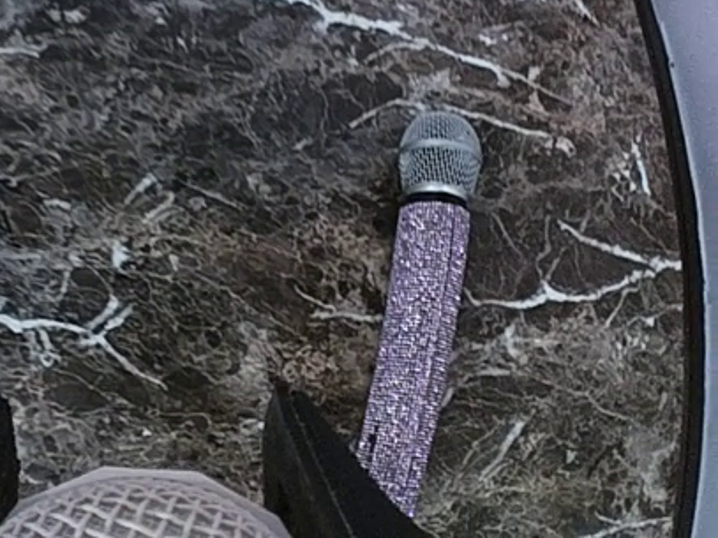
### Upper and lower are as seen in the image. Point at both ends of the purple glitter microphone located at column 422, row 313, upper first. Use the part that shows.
column 444, row 113 and column 377, row 510

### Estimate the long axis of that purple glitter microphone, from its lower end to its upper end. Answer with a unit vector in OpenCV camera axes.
x=0.16, y=-0.97, z=0.18

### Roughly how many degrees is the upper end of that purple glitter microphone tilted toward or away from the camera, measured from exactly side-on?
Away by 8°

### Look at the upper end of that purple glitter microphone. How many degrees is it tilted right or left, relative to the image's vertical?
Right by 10°

